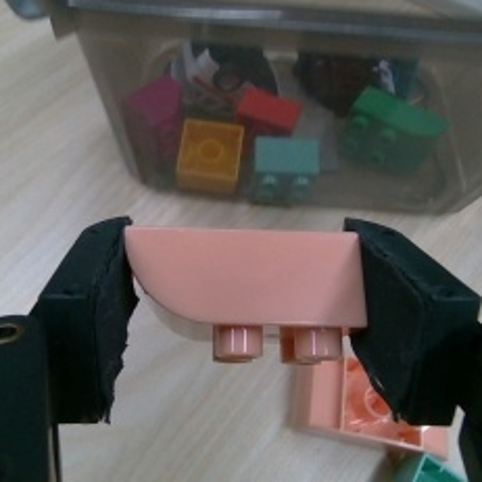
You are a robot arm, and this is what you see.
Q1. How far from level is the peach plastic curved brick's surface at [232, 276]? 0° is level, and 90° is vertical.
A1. 14 degrees

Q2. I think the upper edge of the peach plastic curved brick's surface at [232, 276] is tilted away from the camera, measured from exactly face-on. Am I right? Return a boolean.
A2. true

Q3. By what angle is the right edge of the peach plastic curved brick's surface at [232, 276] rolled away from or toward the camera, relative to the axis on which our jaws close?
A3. 1 degree toward

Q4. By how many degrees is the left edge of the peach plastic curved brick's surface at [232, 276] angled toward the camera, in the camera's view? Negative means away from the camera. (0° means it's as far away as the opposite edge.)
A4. 3

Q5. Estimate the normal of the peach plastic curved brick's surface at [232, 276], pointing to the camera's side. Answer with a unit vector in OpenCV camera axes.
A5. (0.07, -0.22, -0.97)

